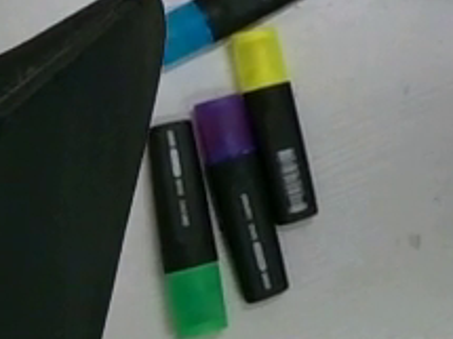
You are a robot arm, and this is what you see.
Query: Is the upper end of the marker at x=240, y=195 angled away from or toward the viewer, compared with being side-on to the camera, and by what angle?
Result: 4° toward
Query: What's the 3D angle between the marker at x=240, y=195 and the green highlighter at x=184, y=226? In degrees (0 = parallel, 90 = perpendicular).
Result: 7°
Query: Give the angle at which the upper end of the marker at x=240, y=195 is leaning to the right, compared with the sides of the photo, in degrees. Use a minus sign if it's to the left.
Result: -14
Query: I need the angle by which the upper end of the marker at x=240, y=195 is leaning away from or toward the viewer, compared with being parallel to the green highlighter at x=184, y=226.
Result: 5° toward
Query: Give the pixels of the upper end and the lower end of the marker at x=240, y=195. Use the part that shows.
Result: x=216, y=99 and x=266, y=298
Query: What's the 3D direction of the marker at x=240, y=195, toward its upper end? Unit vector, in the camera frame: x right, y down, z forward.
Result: [-0.26, -0.96, -0.03]
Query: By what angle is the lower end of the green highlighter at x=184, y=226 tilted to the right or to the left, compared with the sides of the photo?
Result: 8° right
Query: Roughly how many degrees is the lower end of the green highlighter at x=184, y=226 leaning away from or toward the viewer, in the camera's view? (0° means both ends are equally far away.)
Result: 1° toward
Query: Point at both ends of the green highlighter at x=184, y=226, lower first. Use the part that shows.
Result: x=200, y=337 and x=169, y=122
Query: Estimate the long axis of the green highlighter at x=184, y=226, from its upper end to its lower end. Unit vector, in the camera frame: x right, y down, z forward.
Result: [0.18, 0.98, -0.06]
